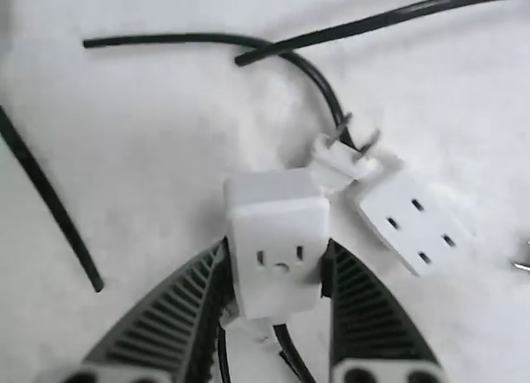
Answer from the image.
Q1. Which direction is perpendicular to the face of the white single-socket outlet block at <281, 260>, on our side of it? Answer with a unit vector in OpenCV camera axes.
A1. [0.12, 0.56, -0.82]

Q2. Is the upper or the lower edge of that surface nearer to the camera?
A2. Upper

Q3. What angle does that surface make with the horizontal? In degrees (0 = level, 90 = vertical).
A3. 8°

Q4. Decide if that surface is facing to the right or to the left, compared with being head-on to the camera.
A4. Right

